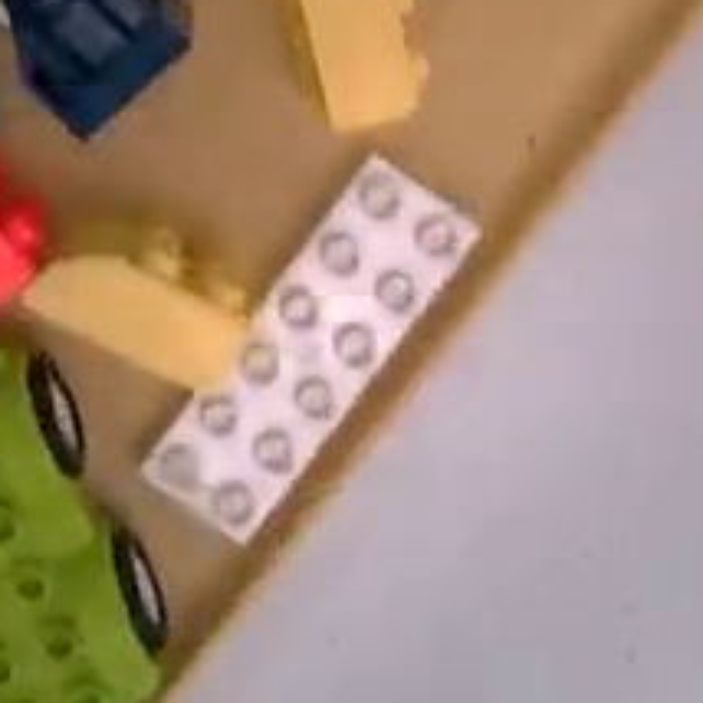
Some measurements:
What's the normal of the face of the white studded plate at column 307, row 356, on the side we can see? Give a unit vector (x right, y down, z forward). x=0.10, y=0.34, z=-0.93
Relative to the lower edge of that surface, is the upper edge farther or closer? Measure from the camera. Closer
